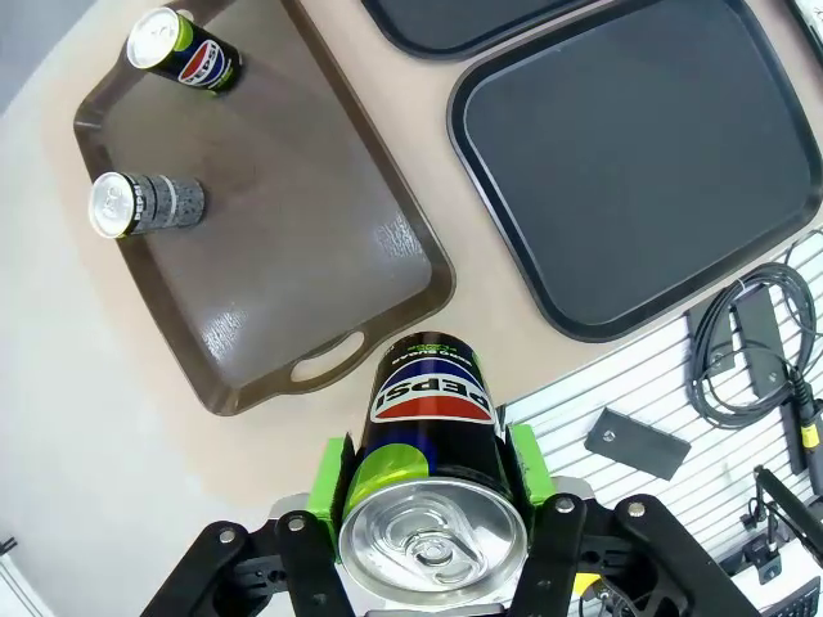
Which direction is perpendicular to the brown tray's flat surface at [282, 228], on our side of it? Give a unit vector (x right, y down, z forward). (-0.12, 0.21, -0.97)
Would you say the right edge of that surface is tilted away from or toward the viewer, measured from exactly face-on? toward
